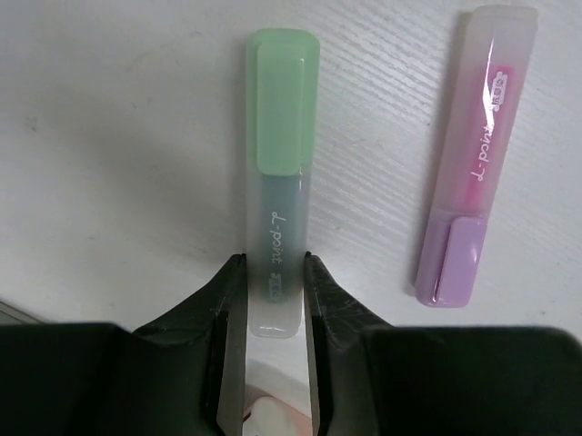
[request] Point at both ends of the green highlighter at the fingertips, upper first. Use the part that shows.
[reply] x=286, y=29 and x=274, y=337
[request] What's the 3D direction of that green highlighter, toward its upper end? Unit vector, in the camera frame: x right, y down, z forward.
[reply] [0.05, -0.91, -0.41]
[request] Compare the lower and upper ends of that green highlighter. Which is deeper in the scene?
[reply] Lower.
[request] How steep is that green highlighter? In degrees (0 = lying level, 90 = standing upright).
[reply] 5°.
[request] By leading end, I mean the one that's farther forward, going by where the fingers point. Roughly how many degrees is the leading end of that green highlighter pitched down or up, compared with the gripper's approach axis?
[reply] Up by 64°.
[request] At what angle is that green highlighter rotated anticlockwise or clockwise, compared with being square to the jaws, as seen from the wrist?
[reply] Clockwise by 4°.
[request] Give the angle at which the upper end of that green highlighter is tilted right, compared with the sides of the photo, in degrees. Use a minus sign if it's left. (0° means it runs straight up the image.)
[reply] 2
